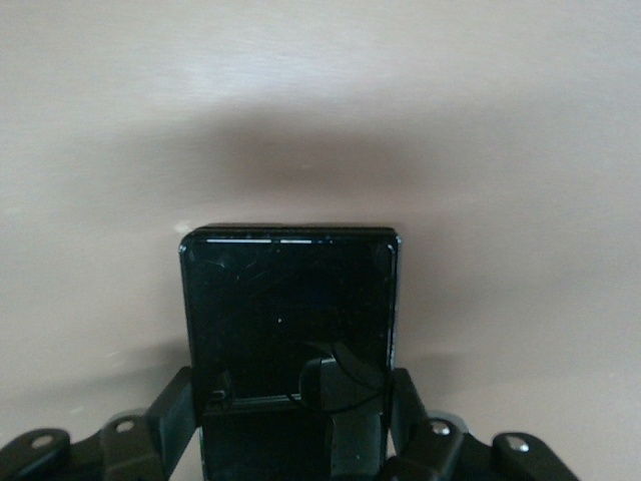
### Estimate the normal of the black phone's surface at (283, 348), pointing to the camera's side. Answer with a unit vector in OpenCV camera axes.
(0.02, 0.25, -0.97)

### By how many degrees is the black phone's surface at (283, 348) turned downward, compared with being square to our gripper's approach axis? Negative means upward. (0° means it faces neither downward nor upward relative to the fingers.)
8

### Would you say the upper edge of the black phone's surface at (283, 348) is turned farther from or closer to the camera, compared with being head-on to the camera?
closer to the camera

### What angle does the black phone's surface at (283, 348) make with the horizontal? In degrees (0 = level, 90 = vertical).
2 degrees

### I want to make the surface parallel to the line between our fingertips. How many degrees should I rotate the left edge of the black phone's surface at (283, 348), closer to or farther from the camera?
turn it 1 degree farther from the camera

